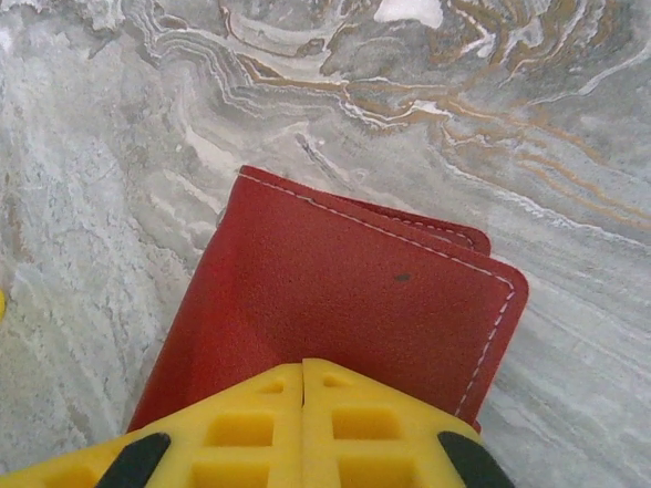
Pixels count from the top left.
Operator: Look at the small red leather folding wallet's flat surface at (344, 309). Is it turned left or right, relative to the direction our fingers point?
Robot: left
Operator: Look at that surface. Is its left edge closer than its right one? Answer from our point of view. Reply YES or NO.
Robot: NO
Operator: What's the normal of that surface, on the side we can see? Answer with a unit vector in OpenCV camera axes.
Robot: (-0.40, -0.05, -0.92)
